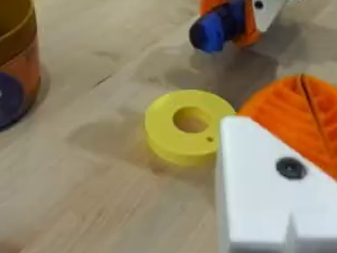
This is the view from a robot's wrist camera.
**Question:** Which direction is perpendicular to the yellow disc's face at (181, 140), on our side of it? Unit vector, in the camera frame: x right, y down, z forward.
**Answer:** [-0.01, -0.71, -0.71]

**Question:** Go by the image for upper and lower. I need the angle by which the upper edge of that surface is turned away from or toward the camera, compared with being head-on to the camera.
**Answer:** 43 deg away

